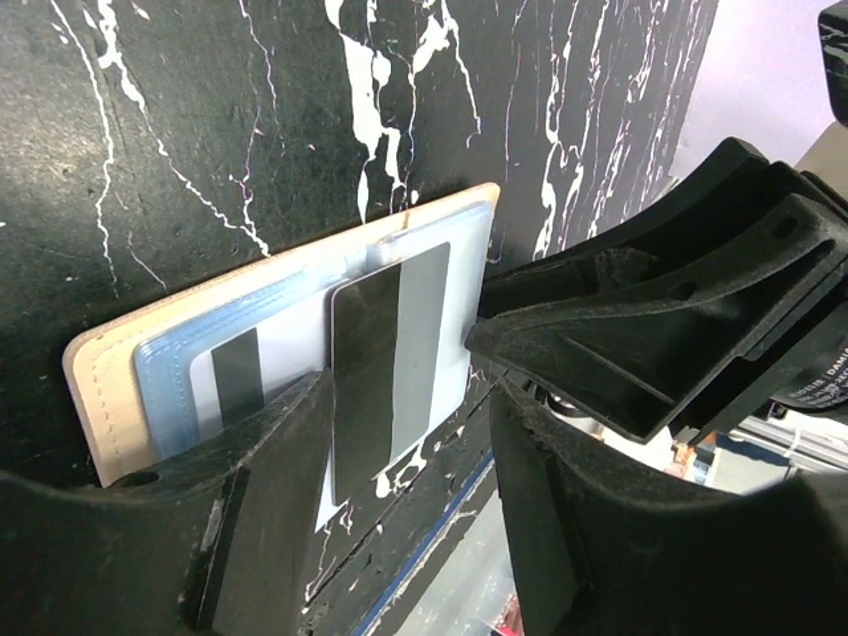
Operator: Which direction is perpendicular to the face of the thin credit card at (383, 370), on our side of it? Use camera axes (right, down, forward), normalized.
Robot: [0.81, 0.36, -0.47]
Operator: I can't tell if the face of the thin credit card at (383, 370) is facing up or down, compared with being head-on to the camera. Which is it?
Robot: down
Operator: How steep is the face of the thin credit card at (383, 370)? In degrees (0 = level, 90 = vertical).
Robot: 2 degrees
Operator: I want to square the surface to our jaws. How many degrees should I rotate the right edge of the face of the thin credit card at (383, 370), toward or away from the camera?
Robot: turn it toward the camera by 54 degrees
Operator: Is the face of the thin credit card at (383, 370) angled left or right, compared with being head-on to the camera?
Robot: right
